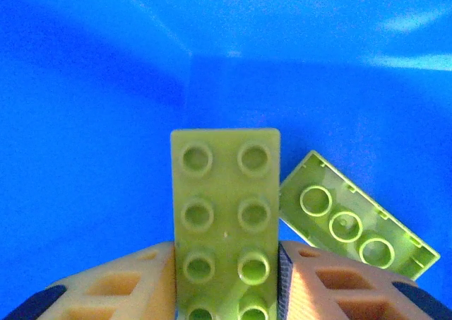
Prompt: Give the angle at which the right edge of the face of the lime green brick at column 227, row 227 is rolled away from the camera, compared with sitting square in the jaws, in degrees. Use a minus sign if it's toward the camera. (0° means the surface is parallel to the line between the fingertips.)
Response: 0

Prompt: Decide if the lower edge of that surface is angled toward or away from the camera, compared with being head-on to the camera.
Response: away

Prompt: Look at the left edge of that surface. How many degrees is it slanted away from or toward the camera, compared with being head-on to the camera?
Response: toward by 1 degree

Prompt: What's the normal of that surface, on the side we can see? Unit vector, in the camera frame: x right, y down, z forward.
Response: (0.01, 0.19, -0.98)

